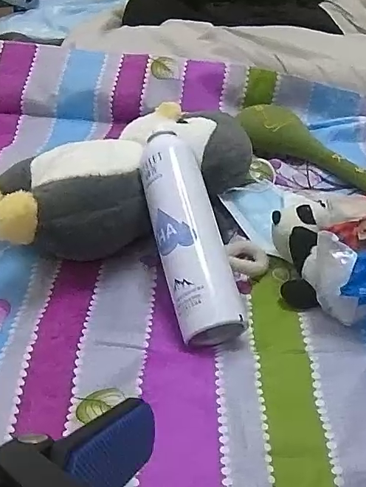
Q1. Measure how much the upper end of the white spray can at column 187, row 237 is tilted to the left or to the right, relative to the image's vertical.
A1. left by 16°

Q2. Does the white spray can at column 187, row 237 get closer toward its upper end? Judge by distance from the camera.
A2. nope

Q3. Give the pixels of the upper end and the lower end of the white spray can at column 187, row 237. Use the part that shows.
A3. column 158, row 131 and column 220, row 342

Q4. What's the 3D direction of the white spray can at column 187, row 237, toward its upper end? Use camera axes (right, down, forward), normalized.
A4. (-0.25, -0.85, 0.47)

